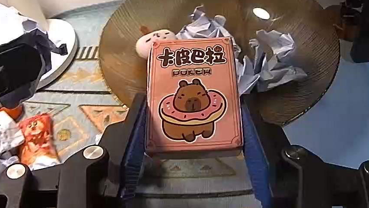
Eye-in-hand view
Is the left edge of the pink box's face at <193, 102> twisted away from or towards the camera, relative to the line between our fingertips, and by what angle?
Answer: 3 degrees away.
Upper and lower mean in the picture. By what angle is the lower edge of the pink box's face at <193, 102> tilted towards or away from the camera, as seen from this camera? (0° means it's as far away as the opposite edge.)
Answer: 21 degrees towards.
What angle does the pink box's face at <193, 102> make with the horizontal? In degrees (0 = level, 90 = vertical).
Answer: 15 degrees.
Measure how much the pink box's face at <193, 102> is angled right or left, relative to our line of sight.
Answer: 3 degrees left.
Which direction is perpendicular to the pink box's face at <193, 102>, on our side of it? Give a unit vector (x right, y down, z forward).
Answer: x=-0.08, y=-0.35, z=-0.93
